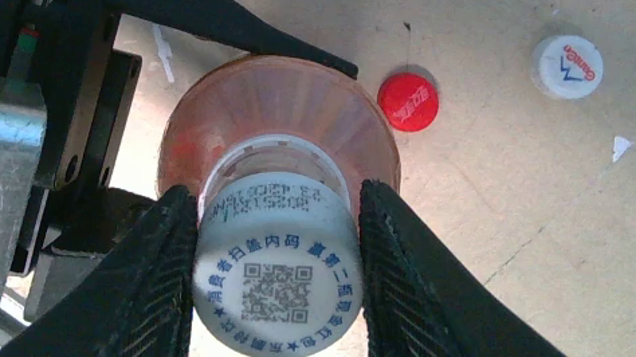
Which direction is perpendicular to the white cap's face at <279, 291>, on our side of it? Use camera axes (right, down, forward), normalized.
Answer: x=0.16, y=0.38, z=-0.91
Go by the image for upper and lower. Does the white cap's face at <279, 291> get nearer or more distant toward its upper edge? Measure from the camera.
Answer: nearer
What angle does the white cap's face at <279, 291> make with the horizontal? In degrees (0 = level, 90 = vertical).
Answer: 12°
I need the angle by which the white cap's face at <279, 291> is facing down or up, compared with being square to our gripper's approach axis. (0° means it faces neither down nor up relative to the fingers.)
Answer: 21° up
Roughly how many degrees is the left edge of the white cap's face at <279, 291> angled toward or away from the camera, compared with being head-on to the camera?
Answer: 6° toward
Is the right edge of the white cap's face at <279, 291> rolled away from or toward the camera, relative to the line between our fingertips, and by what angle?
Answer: 5° away
